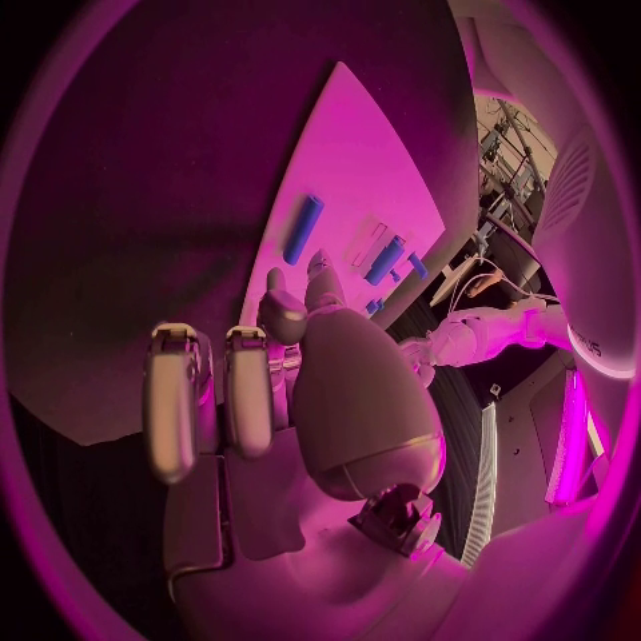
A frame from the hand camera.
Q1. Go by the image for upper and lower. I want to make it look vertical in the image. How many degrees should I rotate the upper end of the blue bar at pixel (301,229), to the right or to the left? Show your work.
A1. Ends: upper (316,197); lower (286,262)
Result: Turn it left by 25 deg

